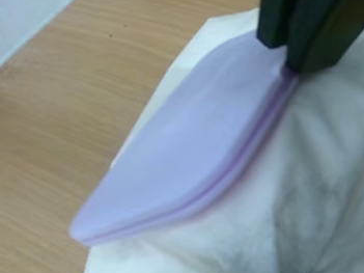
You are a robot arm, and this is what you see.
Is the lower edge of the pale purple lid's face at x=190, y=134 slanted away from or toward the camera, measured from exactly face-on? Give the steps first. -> Normal (right, down, forward): (-0.62, -0.64, -0.45)
Result: Toward.
